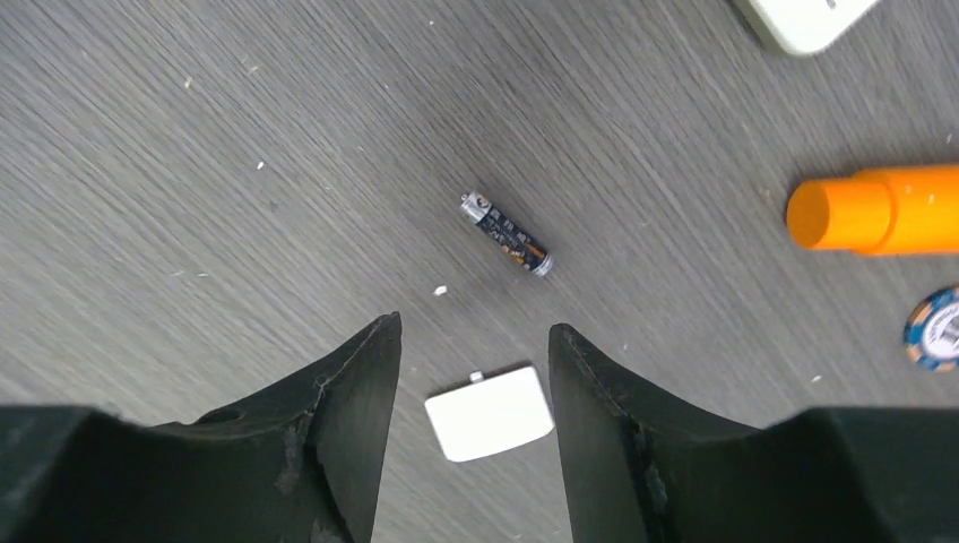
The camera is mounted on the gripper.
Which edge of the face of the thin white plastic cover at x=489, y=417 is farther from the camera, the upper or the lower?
The lower edge
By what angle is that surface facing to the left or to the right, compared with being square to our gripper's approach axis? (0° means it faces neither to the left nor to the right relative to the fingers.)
To the right by 4 degrees
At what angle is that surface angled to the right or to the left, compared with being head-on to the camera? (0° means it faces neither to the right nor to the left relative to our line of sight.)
To the right by 4 degrees
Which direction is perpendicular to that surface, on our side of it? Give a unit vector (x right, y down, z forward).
x=0.05, y=0.25, z=-0.97
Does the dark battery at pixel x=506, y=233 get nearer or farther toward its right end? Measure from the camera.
Farther
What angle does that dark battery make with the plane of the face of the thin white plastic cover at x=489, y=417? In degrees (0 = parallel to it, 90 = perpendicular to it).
4 degrees
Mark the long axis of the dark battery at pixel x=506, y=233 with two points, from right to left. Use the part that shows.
x=548, y=271 and x=463, y=195
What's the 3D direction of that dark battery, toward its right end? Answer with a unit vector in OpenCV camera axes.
x=0.74, y=0.62, z=0.27
